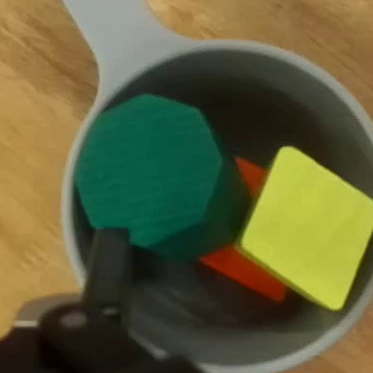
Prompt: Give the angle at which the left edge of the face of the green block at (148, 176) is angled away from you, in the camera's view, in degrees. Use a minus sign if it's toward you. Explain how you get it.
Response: Normal (right, down, forward): [-0.26, -0.15, -0.96]
Result: 18

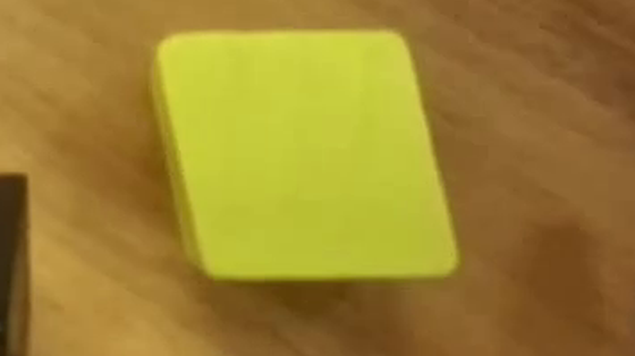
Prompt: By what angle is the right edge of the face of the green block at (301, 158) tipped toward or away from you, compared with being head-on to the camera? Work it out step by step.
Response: Normal (right, down, forward): [0.14, -0.01, -0.99]
Result: Away by 7 deg

